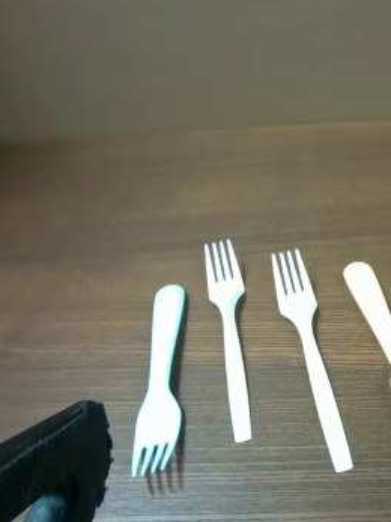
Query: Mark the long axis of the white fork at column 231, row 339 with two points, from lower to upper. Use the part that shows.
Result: column 243, row 441 and column 219, row 242
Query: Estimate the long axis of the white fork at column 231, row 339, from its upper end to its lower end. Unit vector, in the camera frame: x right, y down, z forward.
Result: [0.03, 0.60, -0.80]
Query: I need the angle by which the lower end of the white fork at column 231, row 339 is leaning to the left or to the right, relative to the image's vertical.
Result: To the right by 7 degrees.
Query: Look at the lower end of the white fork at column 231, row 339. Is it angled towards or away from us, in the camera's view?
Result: Towards us.
